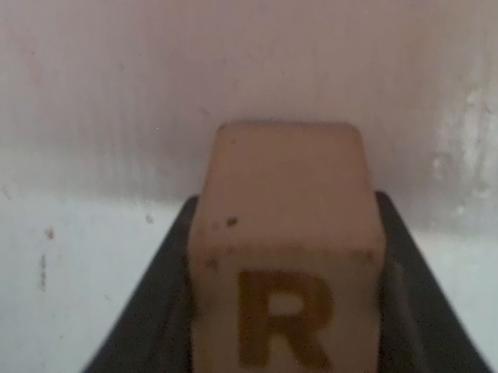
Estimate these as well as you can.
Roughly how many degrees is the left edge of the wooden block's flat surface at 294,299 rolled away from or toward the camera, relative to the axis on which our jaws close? 0 deg
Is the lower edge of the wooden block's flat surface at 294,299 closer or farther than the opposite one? Farther
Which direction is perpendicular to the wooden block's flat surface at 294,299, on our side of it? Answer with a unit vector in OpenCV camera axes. (-0.09, 0.57, -0.82)
